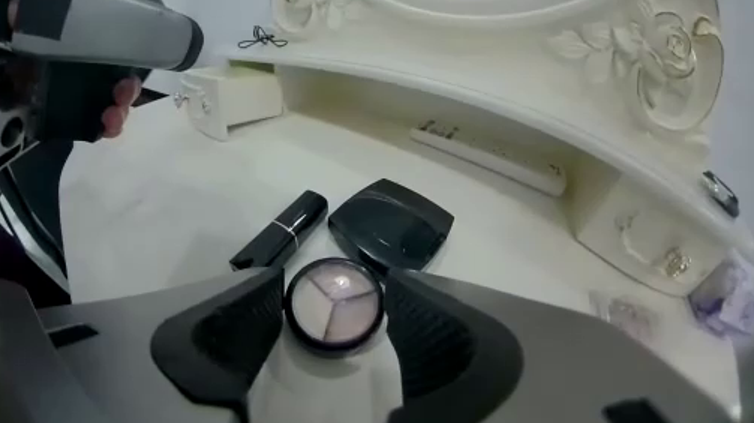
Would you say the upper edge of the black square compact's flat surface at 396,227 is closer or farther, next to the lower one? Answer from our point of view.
farther
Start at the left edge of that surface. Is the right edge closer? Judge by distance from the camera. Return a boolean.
false
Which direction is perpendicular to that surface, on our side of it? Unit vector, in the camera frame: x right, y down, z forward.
(0.11, -0.64, -0.76)
